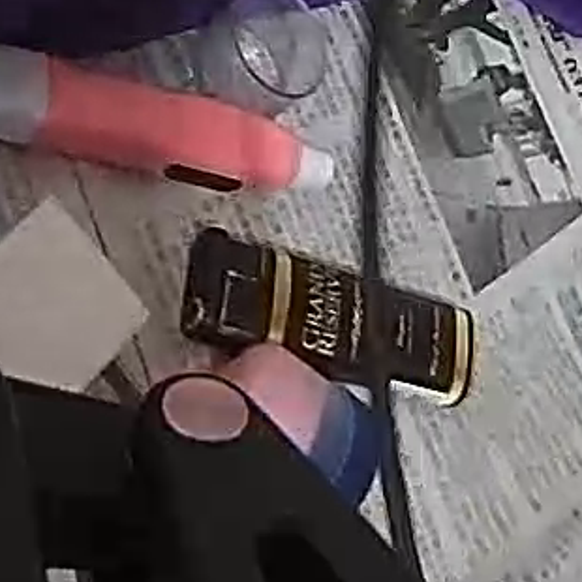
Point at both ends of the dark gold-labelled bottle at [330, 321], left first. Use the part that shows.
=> [178, 274] and [480, 363]
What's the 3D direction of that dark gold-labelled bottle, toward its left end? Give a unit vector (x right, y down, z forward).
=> x=-0.79, y=-0.27, z=-0.55
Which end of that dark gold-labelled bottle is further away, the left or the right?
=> Right
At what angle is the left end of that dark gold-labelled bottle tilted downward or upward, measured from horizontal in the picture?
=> Up by 17°
